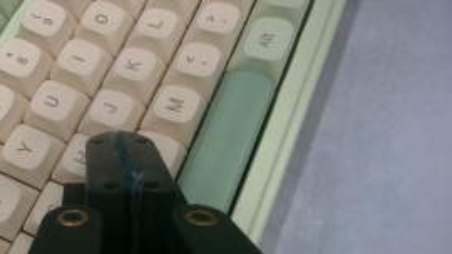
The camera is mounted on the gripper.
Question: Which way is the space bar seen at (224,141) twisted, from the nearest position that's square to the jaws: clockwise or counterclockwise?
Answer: Clockwise.

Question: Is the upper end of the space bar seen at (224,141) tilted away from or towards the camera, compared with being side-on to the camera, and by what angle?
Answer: Away from the camera by 30 degrees.

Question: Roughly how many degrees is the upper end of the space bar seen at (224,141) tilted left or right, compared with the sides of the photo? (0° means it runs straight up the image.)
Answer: Right by 23 degrees.

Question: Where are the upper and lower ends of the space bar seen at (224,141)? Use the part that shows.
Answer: (253,72) and (197,205)

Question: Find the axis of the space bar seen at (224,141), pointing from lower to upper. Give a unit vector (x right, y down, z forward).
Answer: x=0.31, y=-0.80, z=0.52

